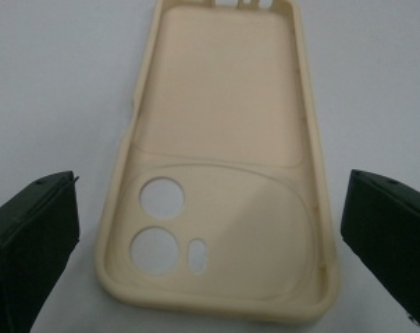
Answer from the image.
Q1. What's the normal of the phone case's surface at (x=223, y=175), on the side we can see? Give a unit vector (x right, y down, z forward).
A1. [0.11, -0.48, -0.87]

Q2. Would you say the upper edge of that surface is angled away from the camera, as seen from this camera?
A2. Yep.

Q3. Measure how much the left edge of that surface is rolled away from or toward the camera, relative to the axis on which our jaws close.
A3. 1° toward.

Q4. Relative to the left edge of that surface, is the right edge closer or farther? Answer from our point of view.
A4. Farther.

